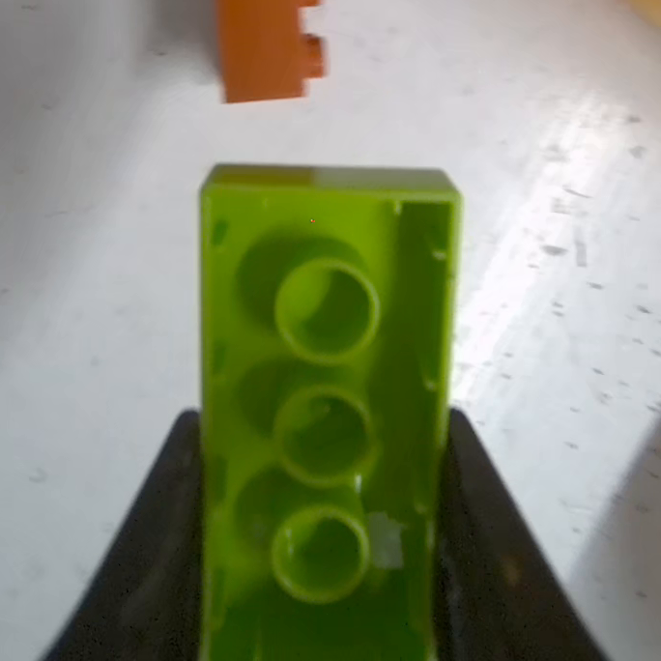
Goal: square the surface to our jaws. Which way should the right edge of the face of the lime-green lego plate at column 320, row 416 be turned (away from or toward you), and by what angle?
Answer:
Turn it 1 degree away from me
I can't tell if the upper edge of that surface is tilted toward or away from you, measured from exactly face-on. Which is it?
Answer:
Toward
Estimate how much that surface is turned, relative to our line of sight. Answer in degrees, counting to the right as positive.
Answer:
0
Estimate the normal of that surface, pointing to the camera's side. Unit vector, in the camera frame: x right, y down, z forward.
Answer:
x=0.01, y=0.41, z=-0.91
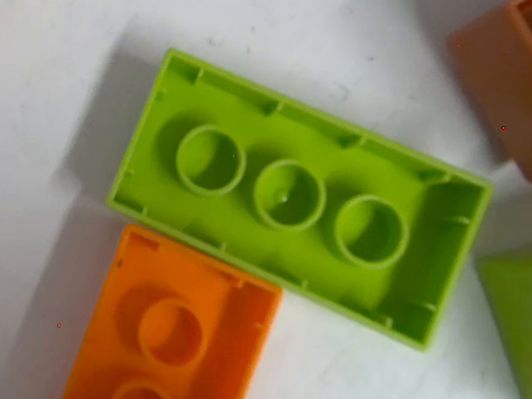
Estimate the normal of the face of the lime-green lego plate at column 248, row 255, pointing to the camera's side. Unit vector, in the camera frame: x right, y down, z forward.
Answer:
x=0.27, y=-0.08, z=-0.96
